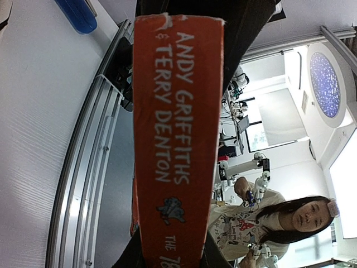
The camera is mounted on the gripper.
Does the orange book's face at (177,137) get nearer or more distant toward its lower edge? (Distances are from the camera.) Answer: More distant
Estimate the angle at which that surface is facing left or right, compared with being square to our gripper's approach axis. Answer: 4 degrees left
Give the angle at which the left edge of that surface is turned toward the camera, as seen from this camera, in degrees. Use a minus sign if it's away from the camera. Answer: -4
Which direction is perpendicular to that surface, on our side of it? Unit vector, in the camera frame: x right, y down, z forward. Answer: [-0.06, 0.26, -0.96]
